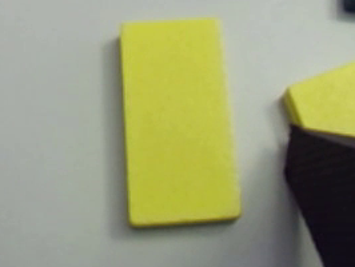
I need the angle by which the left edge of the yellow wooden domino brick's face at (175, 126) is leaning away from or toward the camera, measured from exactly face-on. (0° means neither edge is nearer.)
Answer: 3 degrees toward
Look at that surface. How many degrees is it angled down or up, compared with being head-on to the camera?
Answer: 14 degrees up
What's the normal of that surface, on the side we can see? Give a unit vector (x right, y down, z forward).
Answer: (0.05, -0.23, -0.97)
